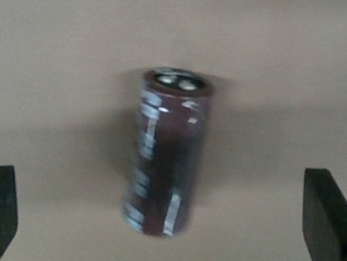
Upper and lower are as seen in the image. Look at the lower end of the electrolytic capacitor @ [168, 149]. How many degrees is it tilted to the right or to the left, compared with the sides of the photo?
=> 7° left
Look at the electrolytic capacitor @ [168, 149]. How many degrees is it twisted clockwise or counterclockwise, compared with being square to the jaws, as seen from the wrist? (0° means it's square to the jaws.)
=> 8° CW
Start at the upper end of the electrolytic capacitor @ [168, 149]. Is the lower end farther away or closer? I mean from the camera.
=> farther away
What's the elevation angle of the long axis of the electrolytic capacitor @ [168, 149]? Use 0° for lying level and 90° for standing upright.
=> 4°
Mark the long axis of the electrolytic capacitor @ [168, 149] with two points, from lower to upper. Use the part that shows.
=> [157, 237] and [177, 68]
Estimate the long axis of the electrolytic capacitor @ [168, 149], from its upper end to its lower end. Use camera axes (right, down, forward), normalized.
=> (-0.11, 0.93, 0.36)
